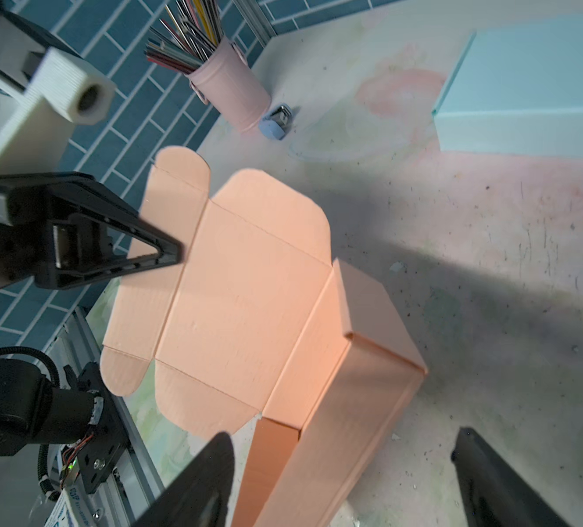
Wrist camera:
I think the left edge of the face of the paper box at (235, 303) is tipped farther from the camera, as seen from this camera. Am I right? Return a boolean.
True
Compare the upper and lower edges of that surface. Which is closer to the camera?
Upper
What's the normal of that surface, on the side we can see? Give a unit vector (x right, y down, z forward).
(-0.16, 0.25, -0.96)
